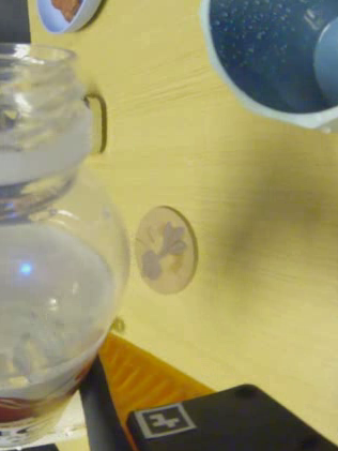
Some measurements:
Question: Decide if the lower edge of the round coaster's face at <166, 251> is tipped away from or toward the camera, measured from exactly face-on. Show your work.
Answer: Normal (right, down, forward): [-0.80, 0.08, -0.60]
Result: Away.

